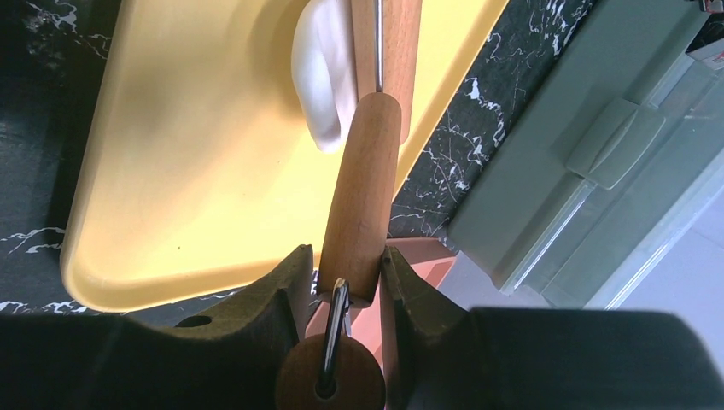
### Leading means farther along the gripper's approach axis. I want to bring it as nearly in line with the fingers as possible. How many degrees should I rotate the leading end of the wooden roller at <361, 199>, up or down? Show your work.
Ends: upper <383, 93>; lower <339, 304>
Axis, lower to upper (right, down, forward): (0.19, -0.91, 0.37)
Fingers: (-0.01, -0.76, 0.65)
Result: turn it down by 19 degrees

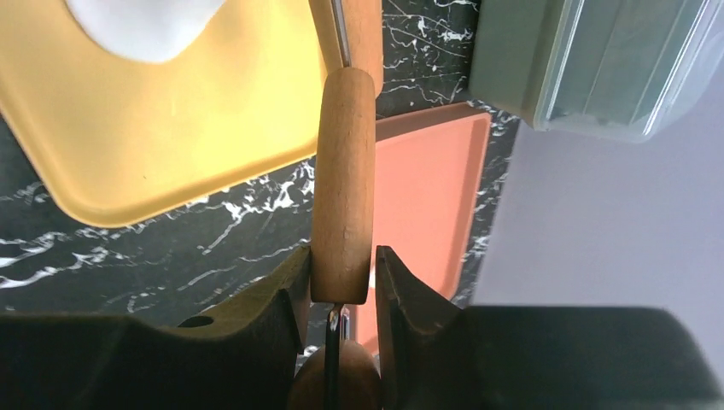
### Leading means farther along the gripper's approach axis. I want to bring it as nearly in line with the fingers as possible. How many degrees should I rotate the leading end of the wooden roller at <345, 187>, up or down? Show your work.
Ends: upper <352, 68>; lower <338, 302>
Axis, lower to upper (right, down, forward): (0.04, -0.96, 0.28)
Fingers: (-0.01, -0.76, 0.65)
Result: turn it down by 25 degrees

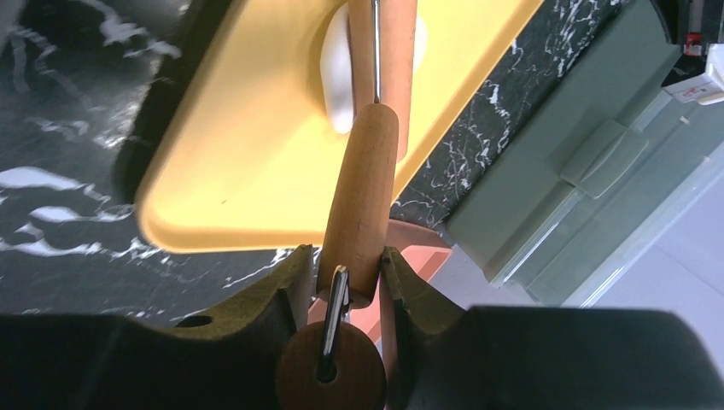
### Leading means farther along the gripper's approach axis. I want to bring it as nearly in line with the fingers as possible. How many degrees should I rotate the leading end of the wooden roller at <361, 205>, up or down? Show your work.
Ends: upper <380, 104>; lower <343, 306>
Axis, lower to upper (right, down, forward): (0.16, -0.85, 0.50)
Fingers: (-0.01, -0.76, 0.65)
Result: turn it down by 10 degrees

